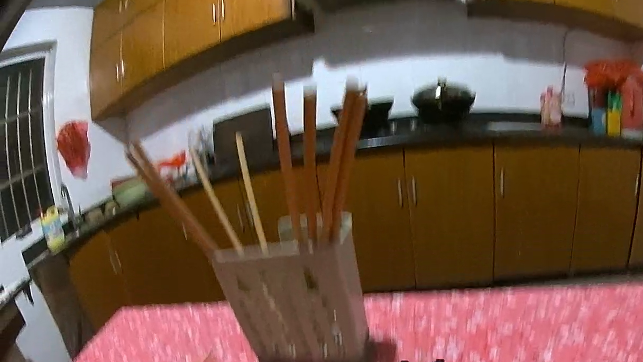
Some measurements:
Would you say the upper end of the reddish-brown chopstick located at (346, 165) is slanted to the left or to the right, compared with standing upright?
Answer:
to the right
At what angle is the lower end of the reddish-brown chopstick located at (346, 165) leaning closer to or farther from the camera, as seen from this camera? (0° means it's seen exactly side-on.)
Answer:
farther from the camera by 31°
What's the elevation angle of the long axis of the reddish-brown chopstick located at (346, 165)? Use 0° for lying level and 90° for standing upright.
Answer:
61°
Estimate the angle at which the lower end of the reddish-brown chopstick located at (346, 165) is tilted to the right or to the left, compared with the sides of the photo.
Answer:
to the left by 12°
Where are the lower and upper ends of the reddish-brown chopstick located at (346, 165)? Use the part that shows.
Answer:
(332, 241) and (364, 90)
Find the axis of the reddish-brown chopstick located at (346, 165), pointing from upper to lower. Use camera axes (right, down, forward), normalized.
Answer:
x=-0.11, y=0.83, z=0.54
